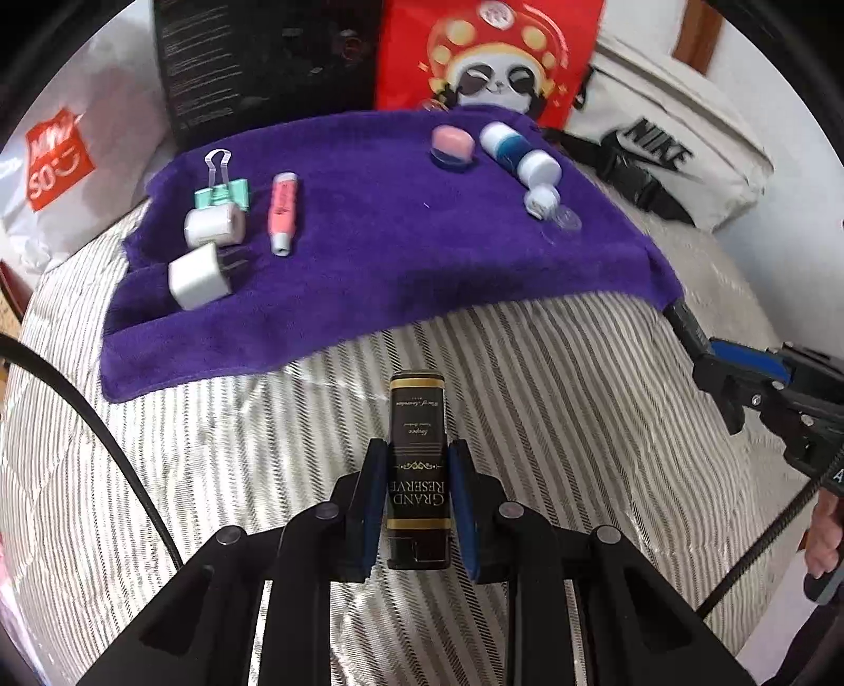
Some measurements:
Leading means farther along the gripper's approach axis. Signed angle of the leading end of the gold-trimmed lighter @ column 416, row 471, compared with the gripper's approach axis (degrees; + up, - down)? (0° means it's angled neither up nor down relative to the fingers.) 51
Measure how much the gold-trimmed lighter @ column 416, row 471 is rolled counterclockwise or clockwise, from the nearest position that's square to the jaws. 1 degree clockwise.
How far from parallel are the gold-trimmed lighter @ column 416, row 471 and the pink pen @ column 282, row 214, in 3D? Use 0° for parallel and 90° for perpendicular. 14 degrees.
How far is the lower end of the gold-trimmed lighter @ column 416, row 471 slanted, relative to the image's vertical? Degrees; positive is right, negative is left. -1
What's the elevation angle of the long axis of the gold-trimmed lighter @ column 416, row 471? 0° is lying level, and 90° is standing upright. 4 degrees.
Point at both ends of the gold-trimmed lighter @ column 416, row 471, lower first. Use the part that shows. column 414, row 570 and column 418, row 370
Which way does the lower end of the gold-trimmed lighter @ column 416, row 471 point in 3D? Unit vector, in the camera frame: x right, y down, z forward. (-0.01, 0.89, -0.46)
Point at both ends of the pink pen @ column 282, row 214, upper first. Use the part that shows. column 286, row 172 and column 280, row 256
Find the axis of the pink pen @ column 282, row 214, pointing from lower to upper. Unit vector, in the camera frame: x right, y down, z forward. (-0.23, -0.88, 0.42)
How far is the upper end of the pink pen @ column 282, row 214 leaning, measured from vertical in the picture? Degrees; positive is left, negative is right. -4
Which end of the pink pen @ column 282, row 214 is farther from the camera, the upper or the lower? Upper.
